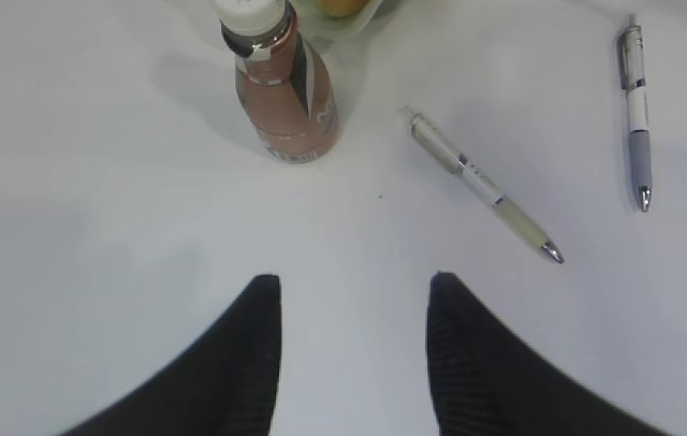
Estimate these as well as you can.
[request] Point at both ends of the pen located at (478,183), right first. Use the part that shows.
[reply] (563,262) and (401,111)
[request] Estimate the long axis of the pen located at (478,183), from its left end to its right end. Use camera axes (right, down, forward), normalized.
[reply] [0.66, 0.71, -0.24]
